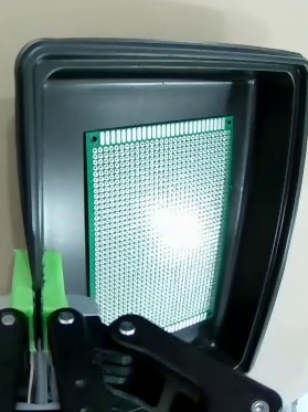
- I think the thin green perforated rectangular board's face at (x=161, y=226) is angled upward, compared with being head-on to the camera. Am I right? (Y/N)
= N
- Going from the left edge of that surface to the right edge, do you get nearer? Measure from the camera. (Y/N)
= N
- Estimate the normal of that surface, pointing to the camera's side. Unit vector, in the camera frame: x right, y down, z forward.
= x=0.48, y=0.34, z=-0.81
